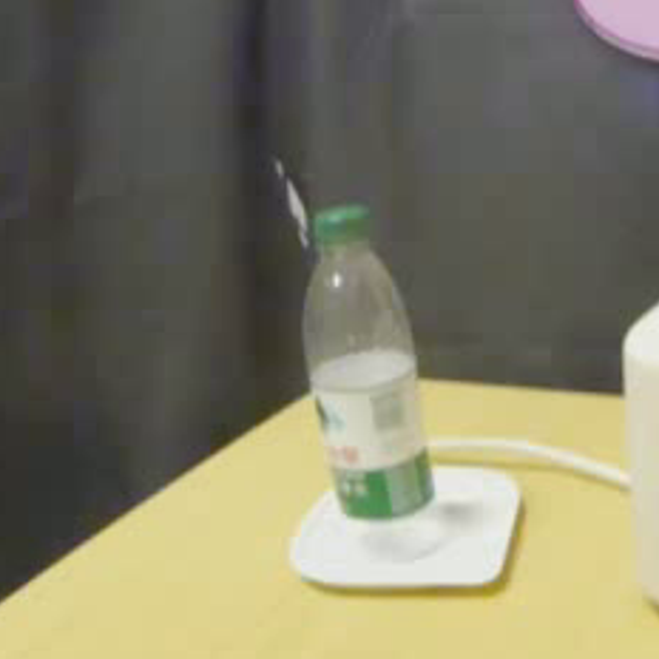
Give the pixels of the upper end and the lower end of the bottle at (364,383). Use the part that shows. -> (341,205) and (401,560)
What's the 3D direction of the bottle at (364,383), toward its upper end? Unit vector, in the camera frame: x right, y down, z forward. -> [-0.14, -0.98, -0.16]
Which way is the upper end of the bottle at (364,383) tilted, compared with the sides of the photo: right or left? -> Left
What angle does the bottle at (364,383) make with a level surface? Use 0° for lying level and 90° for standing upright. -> 81°
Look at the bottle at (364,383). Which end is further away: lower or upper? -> Lower
